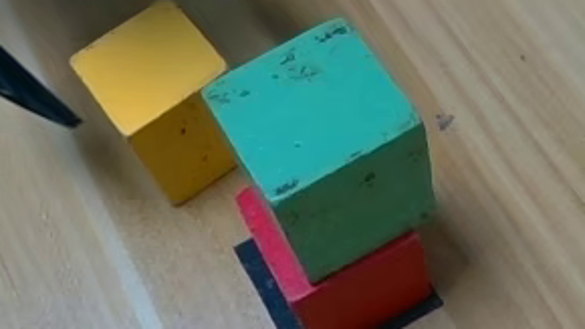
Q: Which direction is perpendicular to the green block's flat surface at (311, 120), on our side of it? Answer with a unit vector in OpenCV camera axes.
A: (-0.23, -0.59, -0.78)
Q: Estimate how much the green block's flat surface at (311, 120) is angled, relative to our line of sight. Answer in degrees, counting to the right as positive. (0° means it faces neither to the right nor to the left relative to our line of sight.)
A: -15
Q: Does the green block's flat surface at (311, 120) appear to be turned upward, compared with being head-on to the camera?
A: yes
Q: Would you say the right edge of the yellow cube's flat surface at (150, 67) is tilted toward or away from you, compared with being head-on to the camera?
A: toward
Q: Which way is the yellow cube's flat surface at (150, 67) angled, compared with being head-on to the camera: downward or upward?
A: up
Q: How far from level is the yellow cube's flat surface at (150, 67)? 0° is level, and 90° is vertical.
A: 1°
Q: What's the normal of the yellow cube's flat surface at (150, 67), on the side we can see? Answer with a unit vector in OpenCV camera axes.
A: (-0.22, -0.57, -0.79)
